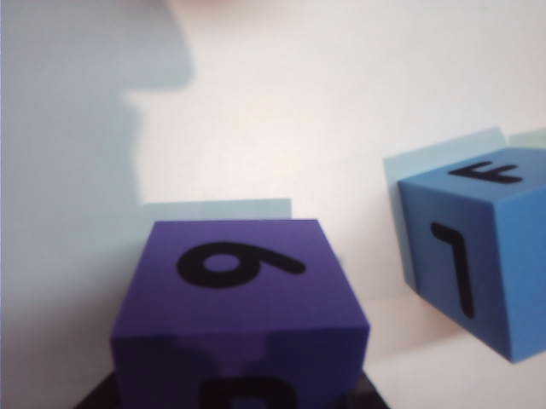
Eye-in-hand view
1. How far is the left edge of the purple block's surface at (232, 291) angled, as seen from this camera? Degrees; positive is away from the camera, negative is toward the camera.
0
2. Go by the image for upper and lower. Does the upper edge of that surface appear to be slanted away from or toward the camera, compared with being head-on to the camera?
Away from the camera.
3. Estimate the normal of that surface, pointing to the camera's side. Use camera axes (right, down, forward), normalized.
(0.05, -0.93, -0.37)
